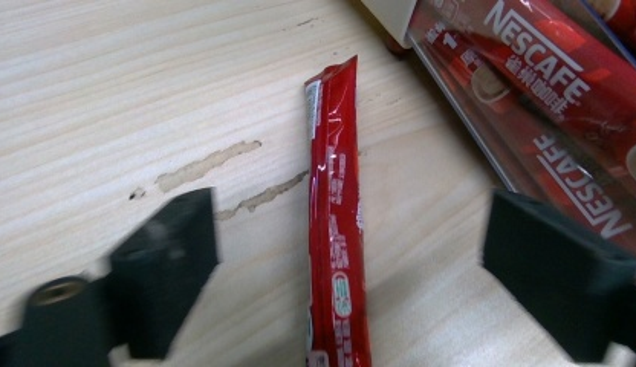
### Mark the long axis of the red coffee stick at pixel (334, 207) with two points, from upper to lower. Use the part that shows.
(329, 58) and (339, 366)

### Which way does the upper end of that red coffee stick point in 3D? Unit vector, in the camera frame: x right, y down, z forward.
[-0.01, -0.92, 0.40]

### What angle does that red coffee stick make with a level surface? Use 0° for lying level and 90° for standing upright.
1°

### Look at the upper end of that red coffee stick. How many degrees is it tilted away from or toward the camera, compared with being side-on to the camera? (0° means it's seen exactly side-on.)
Away from the camera by 23°

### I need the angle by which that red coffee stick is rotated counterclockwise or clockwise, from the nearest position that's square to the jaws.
Counterclockwise by 1°

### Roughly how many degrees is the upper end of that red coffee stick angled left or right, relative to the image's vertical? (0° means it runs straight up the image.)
Left by 2°

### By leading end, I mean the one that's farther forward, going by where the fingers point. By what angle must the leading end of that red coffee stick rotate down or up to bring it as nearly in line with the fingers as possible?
Turn it down by 49°

